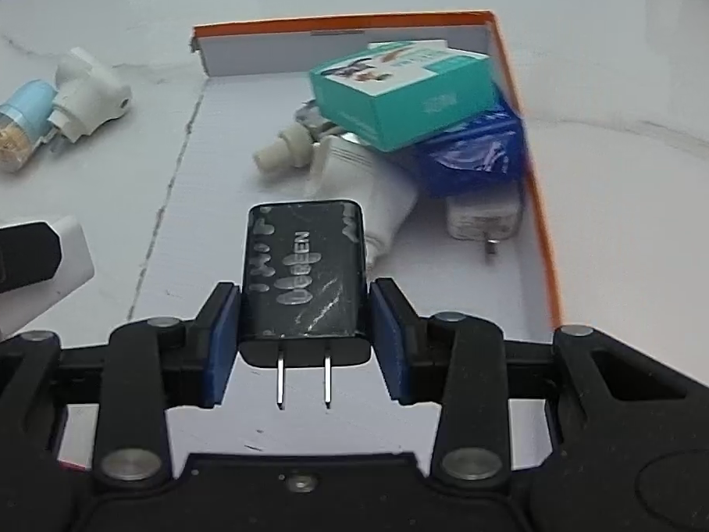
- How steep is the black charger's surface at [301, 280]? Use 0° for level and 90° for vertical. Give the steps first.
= Normal (right, down, forward): [-0.02, -0.55, -0.84]
Up: [-0.08, -0.55, -0.83]
Result: 4 deg
